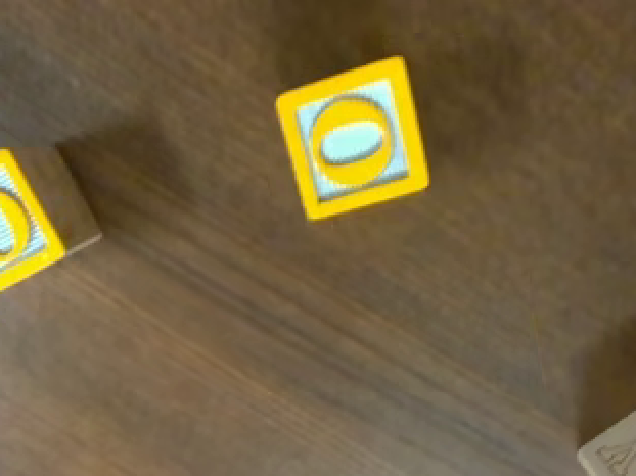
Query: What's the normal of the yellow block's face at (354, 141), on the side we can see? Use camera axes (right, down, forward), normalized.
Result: [-0.02, 0.16, -0.99]
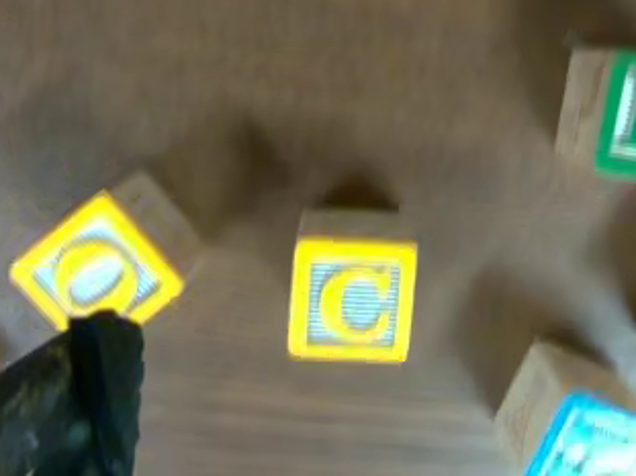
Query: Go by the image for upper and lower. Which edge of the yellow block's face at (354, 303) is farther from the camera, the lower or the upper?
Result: lower
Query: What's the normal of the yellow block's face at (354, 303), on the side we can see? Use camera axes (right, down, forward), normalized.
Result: [-0.05, 0.30, -0.95]
